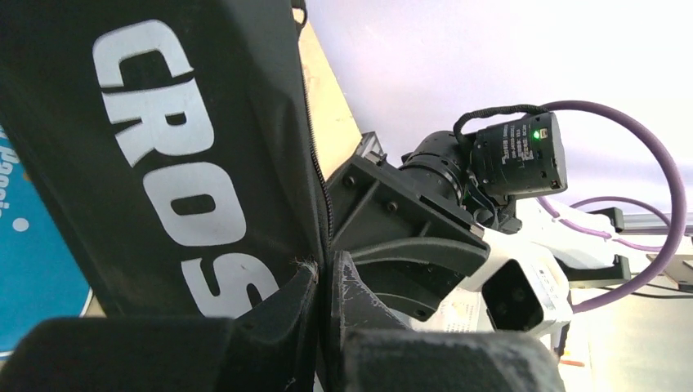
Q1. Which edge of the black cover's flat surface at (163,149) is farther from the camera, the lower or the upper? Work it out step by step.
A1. Normal (right, down, forward): [-0.19, 0.30, -0.93]
Result: lower

